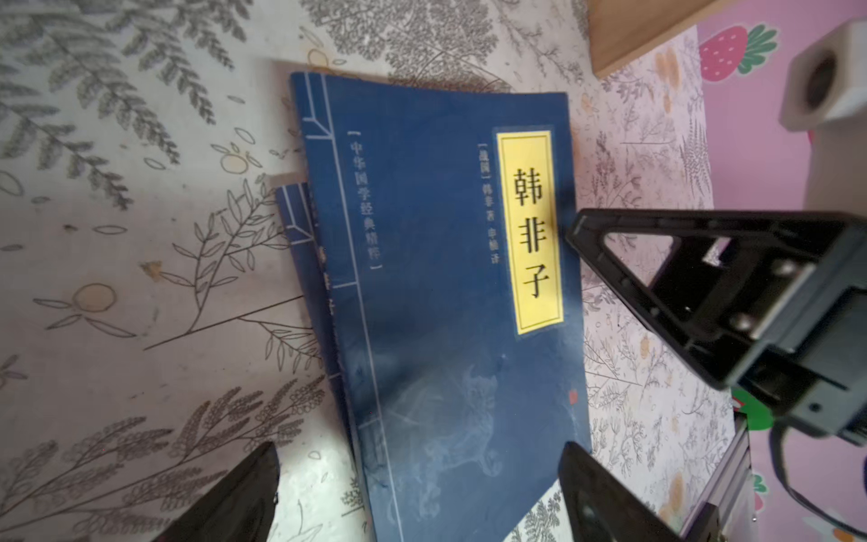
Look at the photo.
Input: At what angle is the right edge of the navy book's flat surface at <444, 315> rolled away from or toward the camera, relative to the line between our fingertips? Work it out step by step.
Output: Normal (right, down, forward): (0.52, -0.02, -0.85)
Line between the fingertips: (1.00, 0.00, 0.05)
Result: 28 degrees away
